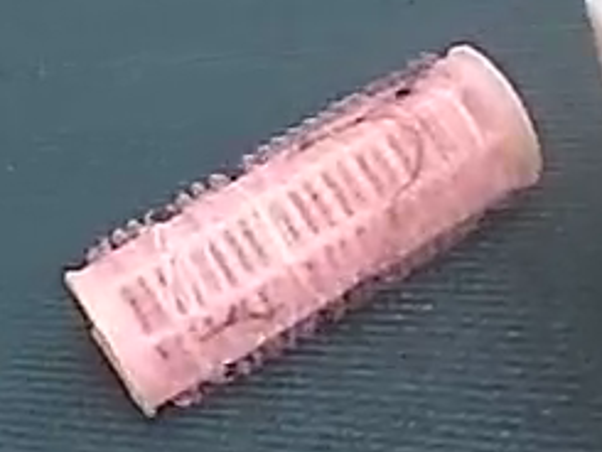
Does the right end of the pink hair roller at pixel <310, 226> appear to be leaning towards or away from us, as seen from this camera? away
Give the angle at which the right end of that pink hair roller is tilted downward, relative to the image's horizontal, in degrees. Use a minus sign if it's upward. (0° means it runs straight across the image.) -30
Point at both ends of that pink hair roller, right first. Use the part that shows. <523, 101> and <97, 352>
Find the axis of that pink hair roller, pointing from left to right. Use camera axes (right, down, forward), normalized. x=0.85, y=-0.50, z=0.17
